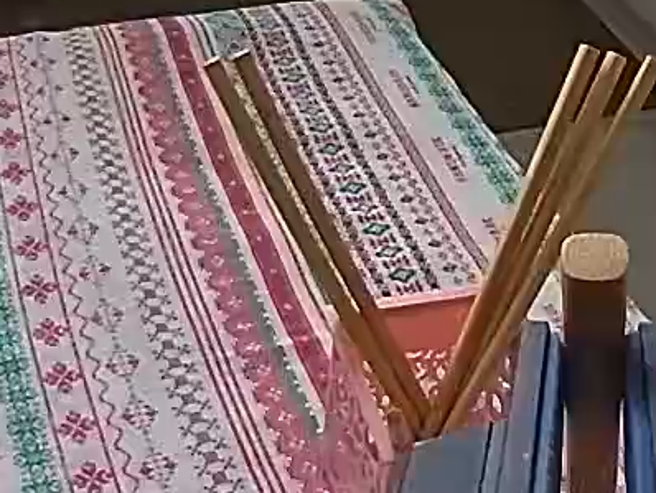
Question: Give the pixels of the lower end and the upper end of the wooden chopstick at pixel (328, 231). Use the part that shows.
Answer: (421, 407) and (242, 50)

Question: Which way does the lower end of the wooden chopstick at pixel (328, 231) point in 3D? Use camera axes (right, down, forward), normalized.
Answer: [0.43, 0.84, 0.35]

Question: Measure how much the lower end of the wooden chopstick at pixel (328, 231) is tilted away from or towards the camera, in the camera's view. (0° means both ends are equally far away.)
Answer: 20 degrees away from the camera.

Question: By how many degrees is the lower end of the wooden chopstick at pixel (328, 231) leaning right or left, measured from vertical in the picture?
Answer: 27 degrees right.

